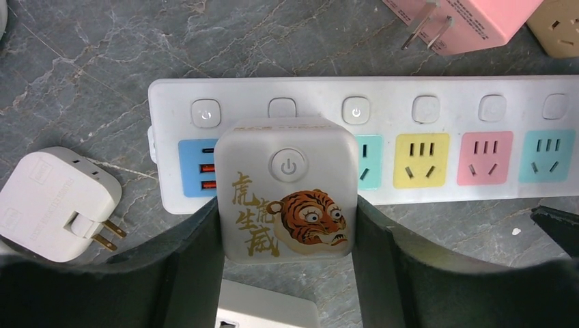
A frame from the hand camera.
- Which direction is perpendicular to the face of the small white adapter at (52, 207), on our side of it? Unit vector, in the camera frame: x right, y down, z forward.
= (0.09, 0.27, -0.96)
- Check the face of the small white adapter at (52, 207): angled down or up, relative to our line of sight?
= down
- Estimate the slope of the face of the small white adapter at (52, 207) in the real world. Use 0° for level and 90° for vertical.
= 1 degree
